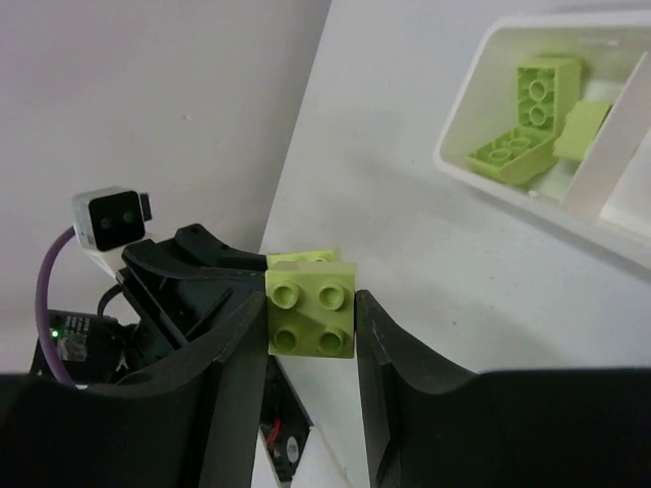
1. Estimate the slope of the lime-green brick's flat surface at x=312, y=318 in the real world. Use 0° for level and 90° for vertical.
59 deg
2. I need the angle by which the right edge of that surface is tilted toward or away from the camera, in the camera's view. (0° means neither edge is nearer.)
6 deg toward
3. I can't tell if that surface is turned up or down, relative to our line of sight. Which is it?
down
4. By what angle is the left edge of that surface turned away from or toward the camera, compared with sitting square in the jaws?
3 deg away
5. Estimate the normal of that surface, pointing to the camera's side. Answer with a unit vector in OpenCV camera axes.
x=-0.07, y=0.11, z=-0.99
